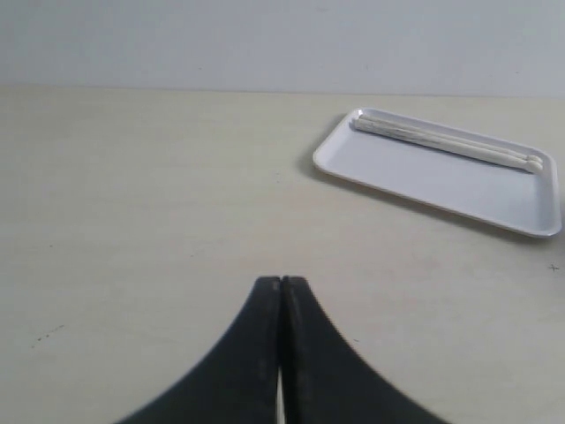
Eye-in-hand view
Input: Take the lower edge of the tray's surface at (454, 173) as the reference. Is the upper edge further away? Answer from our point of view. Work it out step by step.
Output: Normal (right, down, forward): (0.06, -0.77, -0.63)
Result: Yes.
